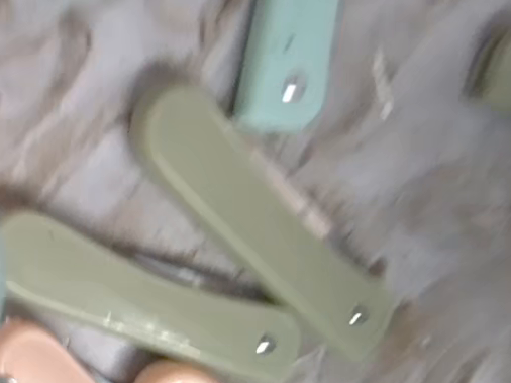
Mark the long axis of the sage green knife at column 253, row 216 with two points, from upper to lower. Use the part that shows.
column 142, row 99 and column 378, row 347
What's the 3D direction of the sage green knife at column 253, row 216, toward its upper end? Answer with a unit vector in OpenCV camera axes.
x=-0.59, y=-0.65, z=-0.48
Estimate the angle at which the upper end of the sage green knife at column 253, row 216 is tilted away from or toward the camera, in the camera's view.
Toward the camera by 32°
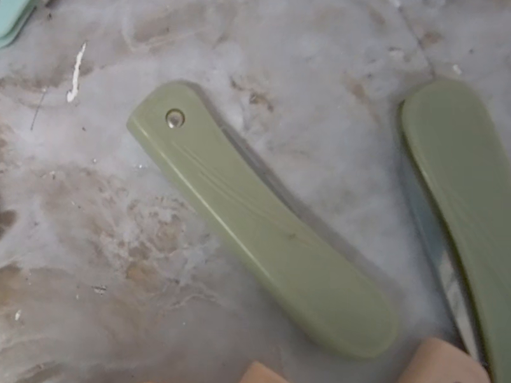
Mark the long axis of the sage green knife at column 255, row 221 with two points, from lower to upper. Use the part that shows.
column 376, row 356 and column 145, row 97
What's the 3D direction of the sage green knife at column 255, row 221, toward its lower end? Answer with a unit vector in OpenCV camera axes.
x=0.68, y=0.73, z=-0.01
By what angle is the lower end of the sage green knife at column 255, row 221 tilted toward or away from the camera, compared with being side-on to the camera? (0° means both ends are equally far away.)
Away from the camera by 2°
